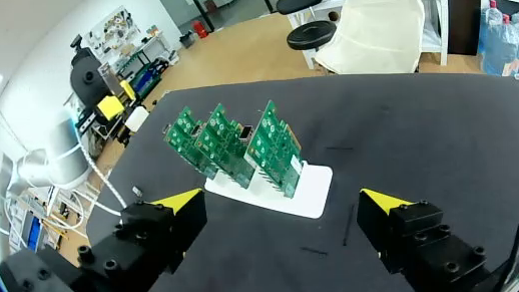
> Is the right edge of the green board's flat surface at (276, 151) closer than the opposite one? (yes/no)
no
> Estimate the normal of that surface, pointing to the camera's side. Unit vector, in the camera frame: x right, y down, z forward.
[0.80, 0.08, -0.59]
